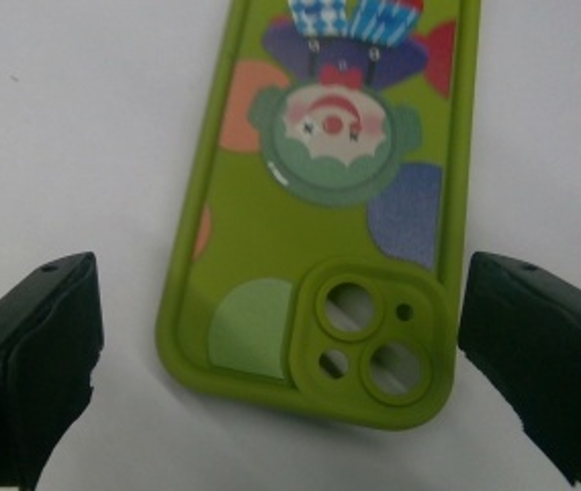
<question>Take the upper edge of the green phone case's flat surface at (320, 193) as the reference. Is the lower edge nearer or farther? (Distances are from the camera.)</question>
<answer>nearer</answer>
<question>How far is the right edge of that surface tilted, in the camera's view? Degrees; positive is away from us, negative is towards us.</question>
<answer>7</answer>
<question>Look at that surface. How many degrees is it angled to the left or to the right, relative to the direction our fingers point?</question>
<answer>left by 4 degrees</answer>
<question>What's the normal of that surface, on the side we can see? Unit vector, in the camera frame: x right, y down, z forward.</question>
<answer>[0.05, -0.24, -0.97]</answer>
